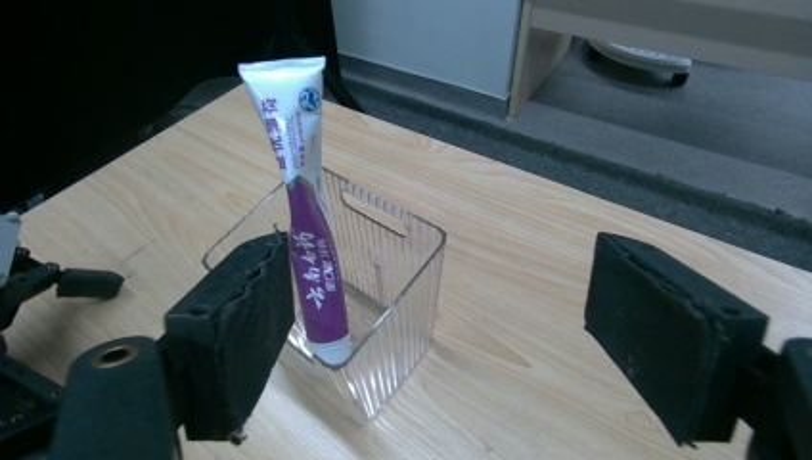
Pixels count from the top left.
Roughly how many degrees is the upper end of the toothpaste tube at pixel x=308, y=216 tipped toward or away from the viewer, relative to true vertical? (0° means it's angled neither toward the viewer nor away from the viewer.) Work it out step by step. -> Ends: upper x=282, y=60; lower x=334, y=364
Axis, lower to upper (right, down, forward): x=-0.08, y=-0.94, z=-0.33
Up: x=-0.05, y=-0.66, z=-0.75
Result: away by 28 degrees
